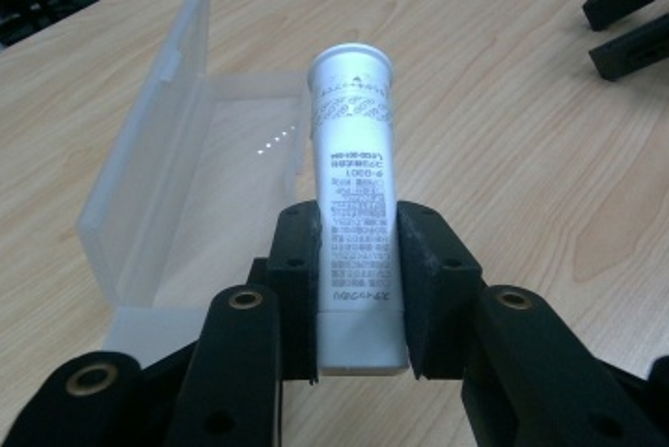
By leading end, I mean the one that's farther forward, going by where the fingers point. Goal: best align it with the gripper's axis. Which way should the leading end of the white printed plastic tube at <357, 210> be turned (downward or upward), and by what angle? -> Turn it down by 53°.
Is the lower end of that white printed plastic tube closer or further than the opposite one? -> Closer.
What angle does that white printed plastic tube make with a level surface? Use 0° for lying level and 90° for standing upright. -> 14°.
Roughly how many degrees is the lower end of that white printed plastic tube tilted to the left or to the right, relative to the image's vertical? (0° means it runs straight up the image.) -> Right by 2°.
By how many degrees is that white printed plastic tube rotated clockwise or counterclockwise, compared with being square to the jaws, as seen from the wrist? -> CCW by 1°.
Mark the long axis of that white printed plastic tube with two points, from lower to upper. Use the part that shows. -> <363, 373> and <349, 43>
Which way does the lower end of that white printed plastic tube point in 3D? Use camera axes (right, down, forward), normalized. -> [0.02, 0.94, -0.34]
